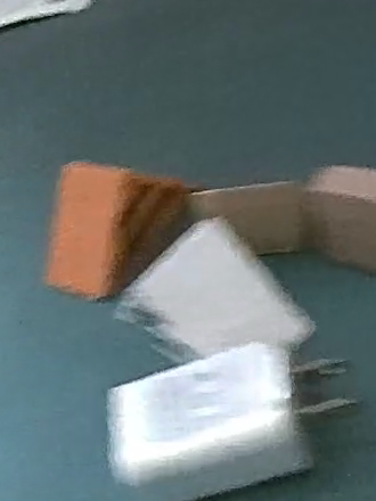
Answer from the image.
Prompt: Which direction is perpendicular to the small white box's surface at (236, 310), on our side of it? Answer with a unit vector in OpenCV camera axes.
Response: [0.17, -0.29, -0.94]

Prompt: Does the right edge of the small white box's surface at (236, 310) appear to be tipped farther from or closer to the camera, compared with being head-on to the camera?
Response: Farther.

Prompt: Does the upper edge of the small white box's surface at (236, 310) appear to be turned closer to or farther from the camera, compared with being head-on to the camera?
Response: Farther.

